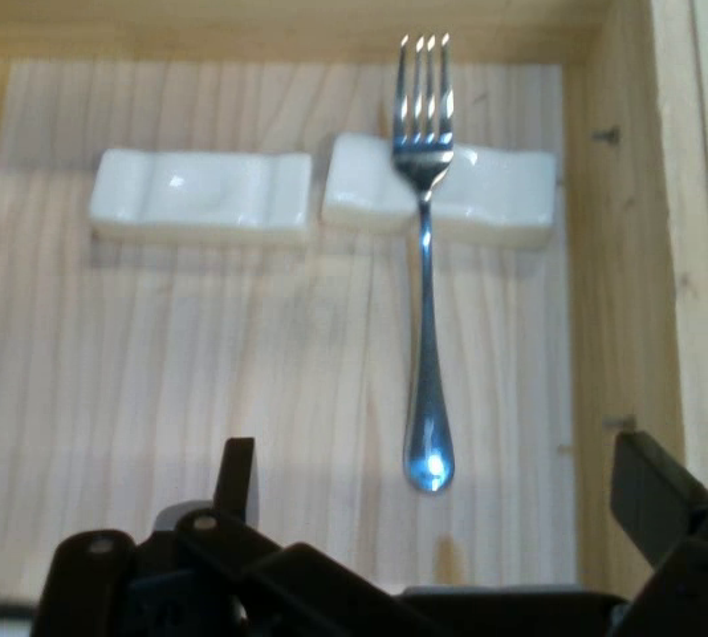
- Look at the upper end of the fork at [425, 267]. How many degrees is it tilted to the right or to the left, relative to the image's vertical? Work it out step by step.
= Ends: upper [421, 35]; lower [430, 491]
Result: Left by 1 degree
